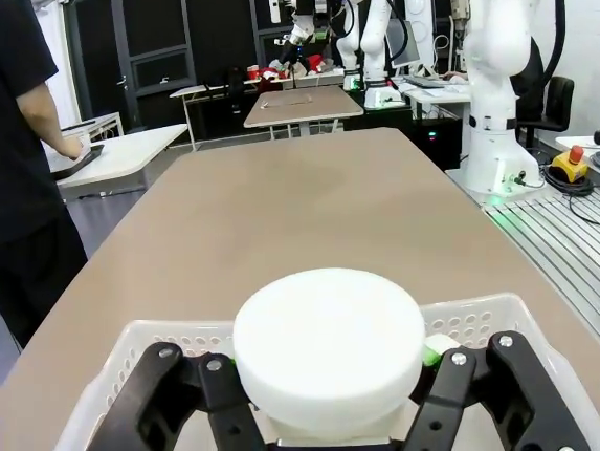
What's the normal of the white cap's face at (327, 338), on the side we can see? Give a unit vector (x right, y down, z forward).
[-0.10, -0.86, -0.50]
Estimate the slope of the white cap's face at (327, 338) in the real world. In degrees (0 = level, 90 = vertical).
3 degrees
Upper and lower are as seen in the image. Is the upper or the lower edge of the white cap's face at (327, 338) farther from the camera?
The upper edge
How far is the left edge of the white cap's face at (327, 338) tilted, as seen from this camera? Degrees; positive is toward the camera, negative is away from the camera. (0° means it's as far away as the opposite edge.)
-5
